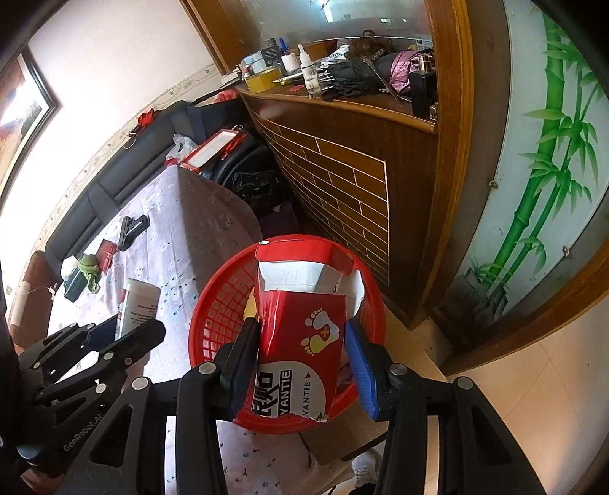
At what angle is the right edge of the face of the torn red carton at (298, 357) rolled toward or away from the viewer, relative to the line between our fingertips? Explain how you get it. Normal (right, down, forward): x=0.41, y=-0.16, z=-0.90
Line between the fingertips: x=1.00, y=0.00, z=0.02
Result: 23 deg away from the viewer
